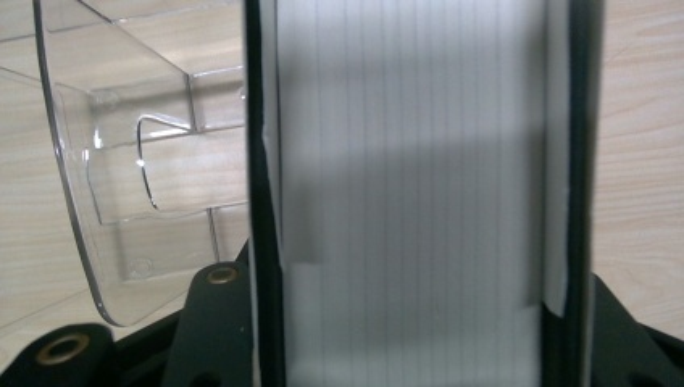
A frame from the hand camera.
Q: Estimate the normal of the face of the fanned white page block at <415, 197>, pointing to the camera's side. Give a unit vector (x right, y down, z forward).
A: x=-0.03, y=0.08, z=-1.00
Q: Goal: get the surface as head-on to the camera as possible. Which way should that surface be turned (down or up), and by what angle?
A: turn it up by 6°
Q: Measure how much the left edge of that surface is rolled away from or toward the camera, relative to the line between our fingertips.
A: away from the camera by 2°
